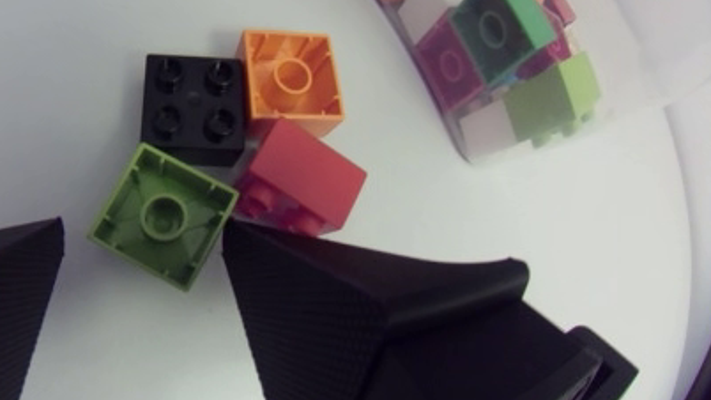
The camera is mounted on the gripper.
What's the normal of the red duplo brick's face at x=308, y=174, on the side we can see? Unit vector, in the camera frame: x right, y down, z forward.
(0.46, -0.15, -0.88)
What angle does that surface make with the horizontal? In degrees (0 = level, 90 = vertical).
1°.
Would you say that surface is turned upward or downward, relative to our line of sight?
Up.
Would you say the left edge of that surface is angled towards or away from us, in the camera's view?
Towards.
